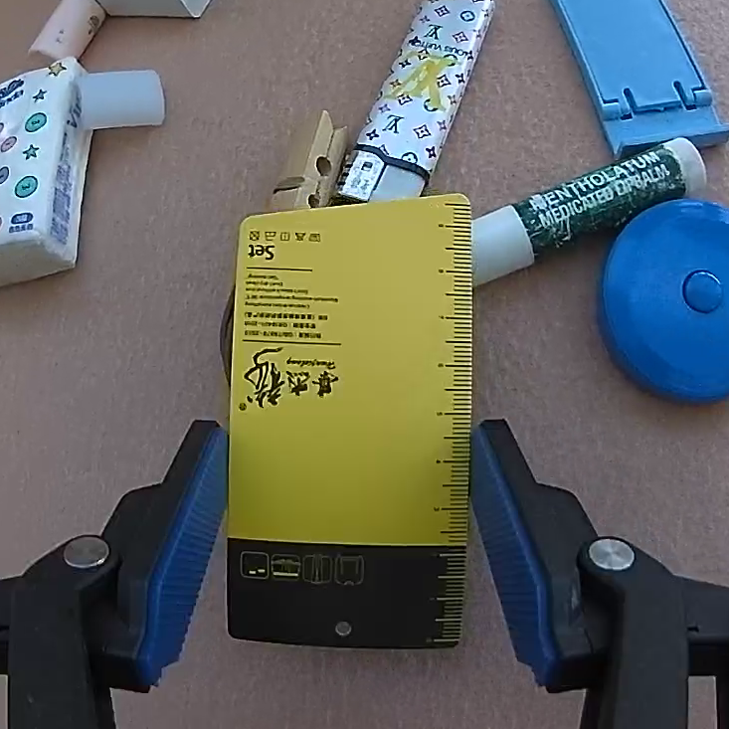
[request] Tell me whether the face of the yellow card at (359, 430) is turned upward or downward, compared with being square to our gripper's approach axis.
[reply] Up
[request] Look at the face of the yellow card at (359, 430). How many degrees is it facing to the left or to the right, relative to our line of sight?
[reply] 1° left
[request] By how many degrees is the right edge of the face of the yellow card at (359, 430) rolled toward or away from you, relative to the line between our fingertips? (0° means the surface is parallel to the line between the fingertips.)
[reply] 2° toward
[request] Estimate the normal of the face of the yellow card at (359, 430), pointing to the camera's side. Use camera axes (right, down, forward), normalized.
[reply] x=-0.01, y=-0.06, z=-1.00
